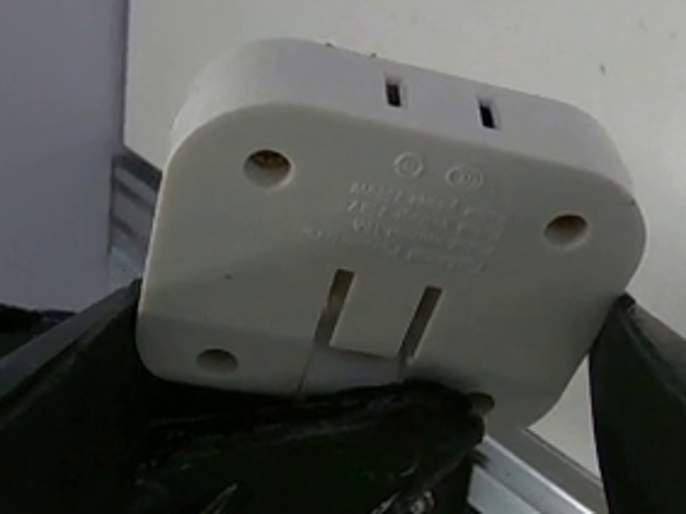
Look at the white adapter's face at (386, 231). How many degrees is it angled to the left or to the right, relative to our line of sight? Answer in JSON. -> {"direction": "right", "degrees": 3}
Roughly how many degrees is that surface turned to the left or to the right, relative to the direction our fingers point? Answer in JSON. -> {"direction": "right", "degrees": 4}
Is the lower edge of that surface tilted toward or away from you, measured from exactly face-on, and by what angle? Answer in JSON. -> {"direction": "away", "degrees": 37}
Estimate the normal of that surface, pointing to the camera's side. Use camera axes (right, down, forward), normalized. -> [0.01, 0.62, -0.78]
